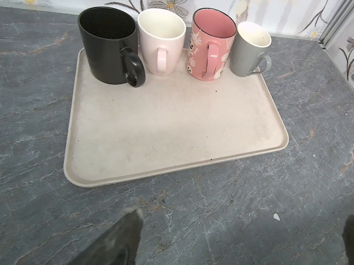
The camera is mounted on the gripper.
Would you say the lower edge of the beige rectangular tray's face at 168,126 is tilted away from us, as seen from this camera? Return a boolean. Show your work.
Normal (right, down, forward): (0.09, -0.49, -0.87)
Result: False
